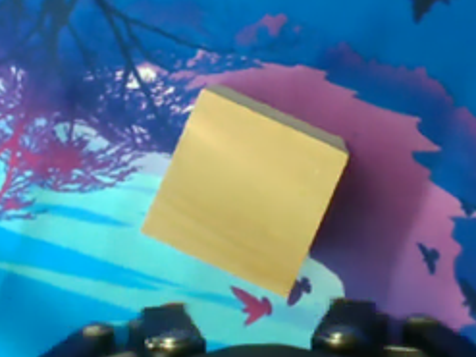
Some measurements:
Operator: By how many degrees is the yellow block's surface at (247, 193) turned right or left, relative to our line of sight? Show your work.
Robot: Normal (right, down, forward): (-0.12, 0.09, -0.99)
Result: 6 degrees left.
